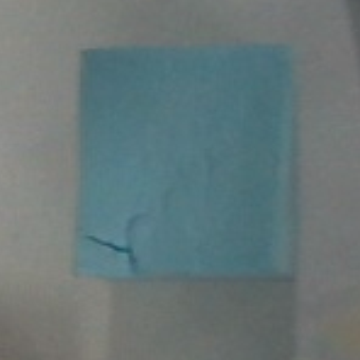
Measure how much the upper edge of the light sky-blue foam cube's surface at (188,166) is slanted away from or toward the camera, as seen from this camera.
Away by 8°
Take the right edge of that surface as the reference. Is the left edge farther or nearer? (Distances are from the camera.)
Farther
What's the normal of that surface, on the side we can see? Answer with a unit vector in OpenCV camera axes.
(-0.15, -0.12, -0.98)
